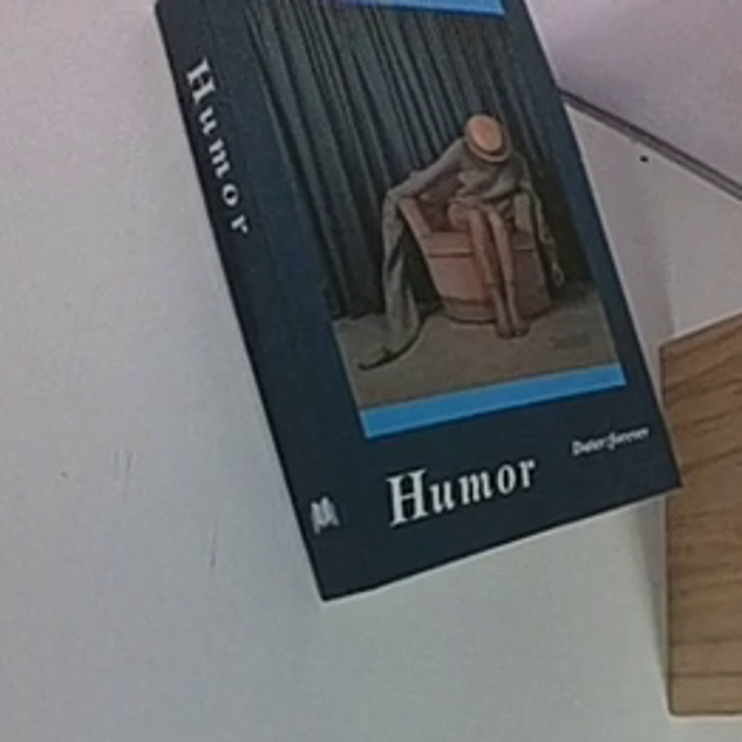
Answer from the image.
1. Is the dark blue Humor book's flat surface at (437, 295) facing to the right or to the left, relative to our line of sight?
right
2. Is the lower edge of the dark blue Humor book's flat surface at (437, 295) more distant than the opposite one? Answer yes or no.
no
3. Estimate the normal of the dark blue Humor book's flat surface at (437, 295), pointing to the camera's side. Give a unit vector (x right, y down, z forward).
[0.48, -0.30, -0.83]
